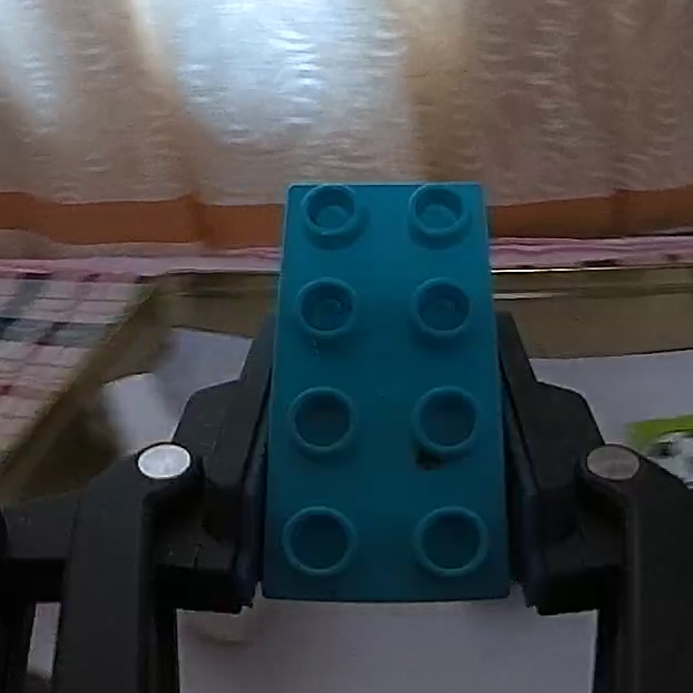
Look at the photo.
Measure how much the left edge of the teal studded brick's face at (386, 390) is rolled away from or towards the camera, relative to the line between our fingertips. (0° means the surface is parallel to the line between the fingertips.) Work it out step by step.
Normal (right, down, forward): x=-0.06, y=-0.34, z=-0.94
Line between the fingertips: x=1.00, y=0.01, z=-0.05
Result: away from the camera by 1°
